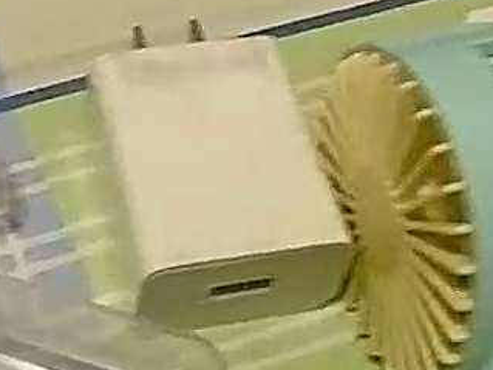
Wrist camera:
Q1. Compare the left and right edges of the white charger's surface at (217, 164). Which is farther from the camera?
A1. the right edge

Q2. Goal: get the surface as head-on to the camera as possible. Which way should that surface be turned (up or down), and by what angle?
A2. turn it down by 34 degrees

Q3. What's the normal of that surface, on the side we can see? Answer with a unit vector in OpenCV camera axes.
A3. (0.16, -0.54, -0.83)

